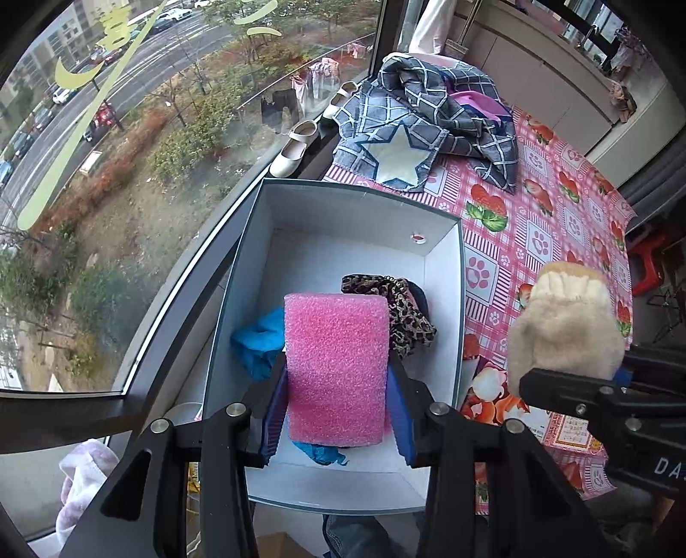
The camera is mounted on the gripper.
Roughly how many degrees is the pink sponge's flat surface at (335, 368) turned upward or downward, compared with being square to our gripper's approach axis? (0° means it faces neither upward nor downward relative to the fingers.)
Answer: Upward by 14 deg.
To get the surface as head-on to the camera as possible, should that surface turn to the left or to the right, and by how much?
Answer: Turn it to the left by 2 deg.
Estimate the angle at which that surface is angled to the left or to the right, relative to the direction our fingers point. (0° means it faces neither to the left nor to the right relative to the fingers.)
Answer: To the right by 2 deg.
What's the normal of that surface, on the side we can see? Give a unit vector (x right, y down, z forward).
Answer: [0.07, -0.02, -1.00]
